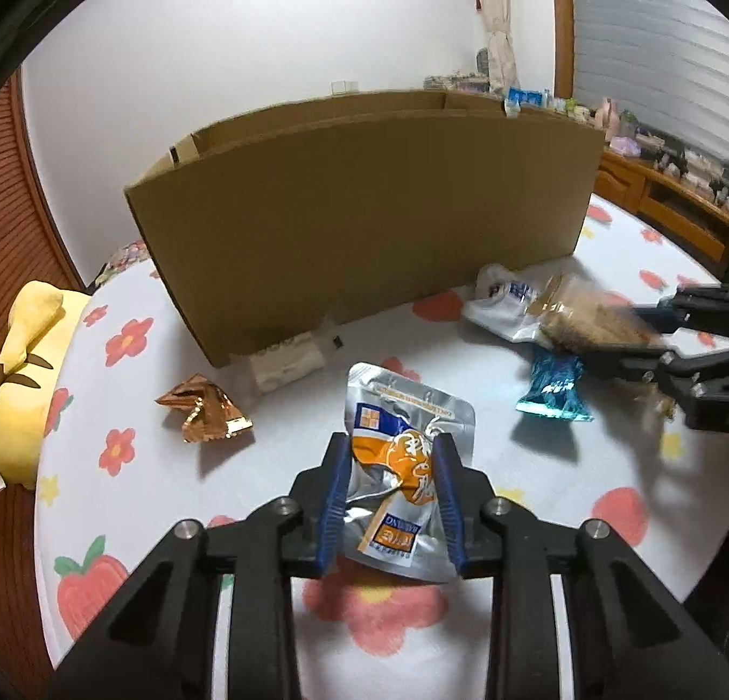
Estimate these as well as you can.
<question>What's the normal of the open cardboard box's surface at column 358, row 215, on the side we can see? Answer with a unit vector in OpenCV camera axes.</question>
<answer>[0.36, 0.69, -0.62]</answer>
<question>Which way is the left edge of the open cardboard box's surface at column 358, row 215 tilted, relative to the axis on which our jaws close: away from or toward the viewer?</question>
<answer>Toward</answer>
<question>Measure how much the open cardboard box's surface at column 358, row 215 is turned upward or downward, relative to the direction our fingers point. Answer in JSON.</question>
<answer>{"direction": "down", "degrees": 35}</answer>
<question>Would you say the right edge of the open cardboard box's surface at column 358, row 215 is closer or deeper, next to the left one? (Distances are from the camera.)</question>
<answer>Deeper</answer>
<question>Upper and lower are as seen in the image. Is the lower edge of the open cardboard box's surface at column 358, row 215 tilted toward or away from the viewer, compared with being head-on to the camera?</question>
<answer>Away</answer>
